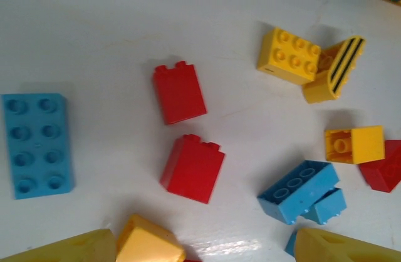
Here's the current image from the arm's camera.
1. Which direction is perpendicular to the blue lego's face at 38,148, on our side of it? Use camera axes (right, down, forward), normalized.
x=0.35, y=-0.06, z=-0.94
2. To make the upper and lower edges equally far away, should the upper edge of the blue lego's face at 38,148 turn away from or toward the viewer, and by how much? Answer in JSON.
{"turn": "none", "degrees": 0}
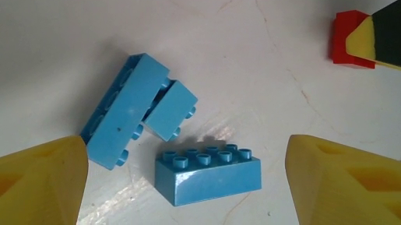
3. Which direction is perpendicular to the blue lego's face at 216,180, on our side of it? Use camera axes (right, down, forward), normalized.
x=0.48, y=0.13, z=-0.87
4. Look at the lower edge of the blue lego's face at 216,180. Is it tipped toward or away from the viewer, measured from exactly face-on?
Away
